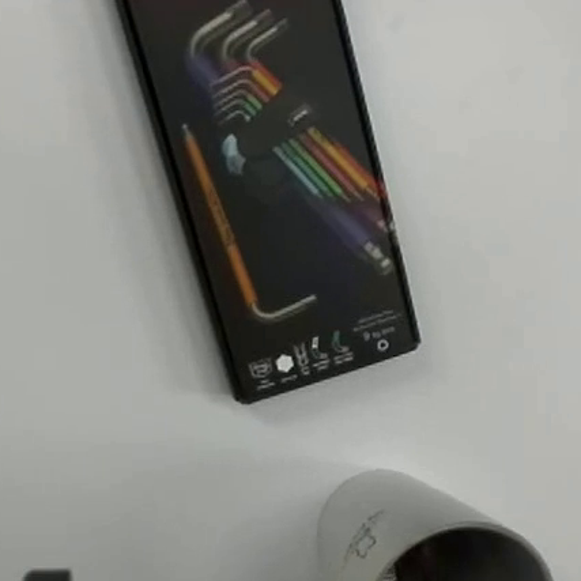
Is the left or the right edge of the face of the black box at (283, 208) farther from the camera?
Right.
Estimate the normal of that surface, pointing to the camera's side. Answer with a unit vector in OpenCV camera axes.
x=0.19, y=0.06, z=-0.98
